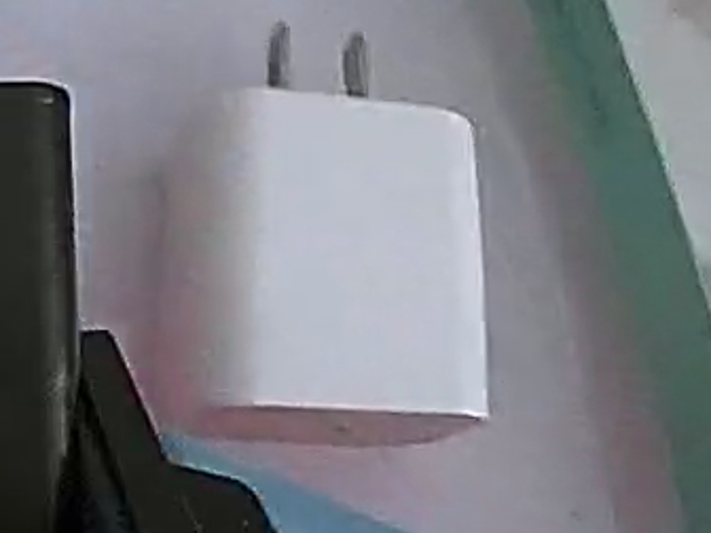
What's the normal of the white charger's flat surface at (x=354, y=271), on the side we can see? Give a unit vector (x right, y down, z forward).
[0.39, -0.26, -0.88]
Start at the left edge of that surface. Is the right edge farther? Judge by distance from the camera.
Yes
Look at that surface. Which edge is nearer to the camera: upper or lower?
The lower edge
